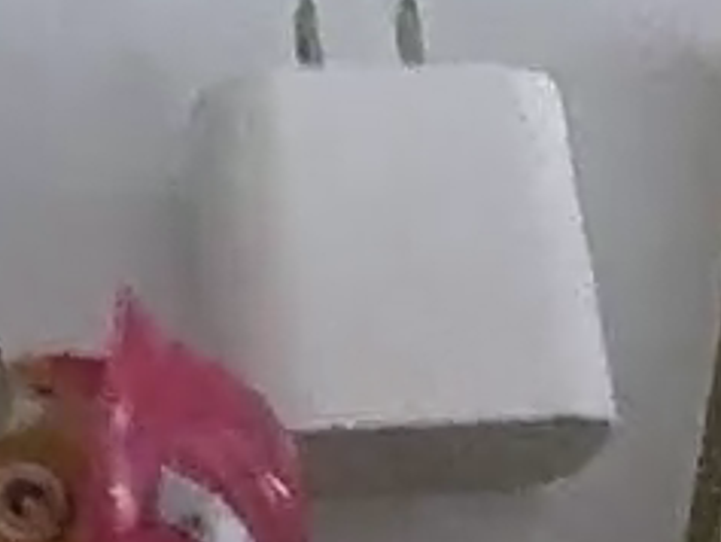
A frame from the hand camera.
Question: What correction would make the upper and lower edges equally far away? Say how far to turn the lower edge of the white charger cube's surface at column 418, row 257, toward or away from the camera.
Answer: Turn it away from the camera by 23°.

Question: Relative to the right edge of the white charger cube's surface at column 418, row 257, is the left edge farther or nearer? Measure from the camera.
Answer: Nearer.

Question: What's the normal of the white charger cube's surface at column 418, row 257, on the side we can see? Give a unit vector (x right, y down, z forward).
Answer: x=0.21, y=-0.38, z=-0.90

